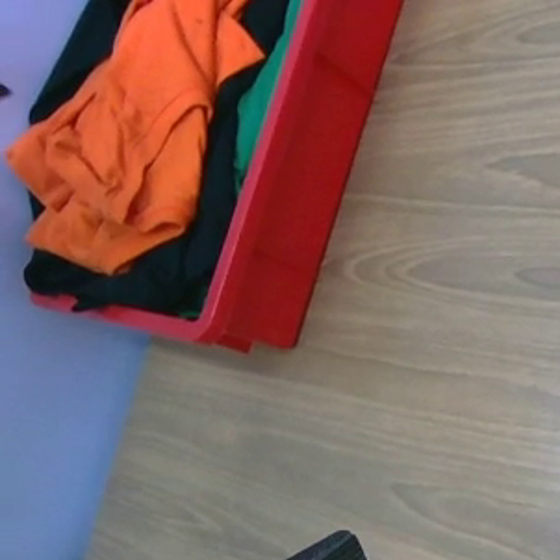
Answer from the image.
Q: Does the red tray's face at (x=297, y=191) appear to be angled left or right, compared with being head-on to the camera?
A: Right.
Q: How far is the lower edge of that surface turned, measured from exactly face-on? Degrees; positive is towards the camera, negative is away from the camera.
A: -3
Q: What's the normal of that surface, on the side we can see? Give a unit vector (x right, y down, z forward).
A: x=0.64, y=0.11, z=-0.76
